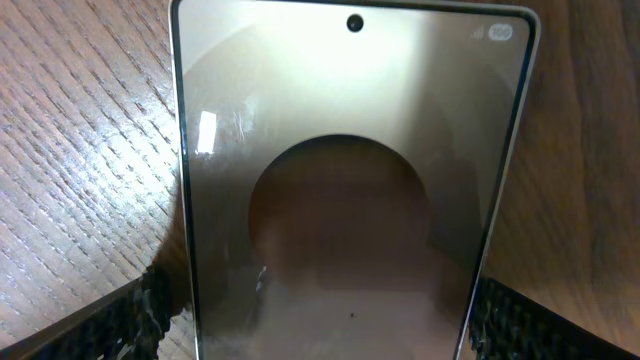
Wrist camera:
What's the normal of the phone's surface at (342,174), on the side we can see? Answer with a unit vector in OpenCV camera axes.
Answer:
(0.01, 0.34, -0.94)
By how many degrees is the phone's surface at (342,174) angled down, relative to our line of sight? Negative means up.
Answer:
19
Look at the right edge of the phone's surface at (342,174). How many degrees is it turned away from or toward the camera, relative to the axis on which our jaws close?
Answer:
1 deg away
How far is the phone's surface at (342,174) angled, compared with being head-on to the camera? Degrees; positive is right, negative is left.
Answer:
5
